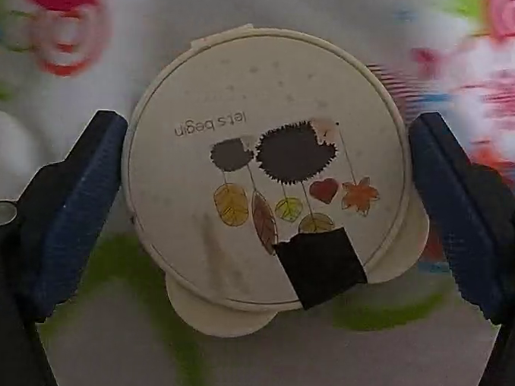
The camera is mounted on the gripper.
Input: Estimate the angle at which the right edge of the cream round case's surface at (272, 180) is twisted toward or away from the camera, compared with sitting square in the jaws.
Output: Away by 2 deg
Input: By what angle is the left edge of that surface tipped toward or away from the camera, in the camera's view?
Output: Toward by 3 deg
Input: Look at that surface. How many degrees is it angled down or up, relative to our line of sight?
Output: Up by 4 deg
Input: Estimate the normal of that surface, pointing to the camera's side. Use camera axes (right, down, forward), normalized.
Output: (0.02, -0.03, -1.00)
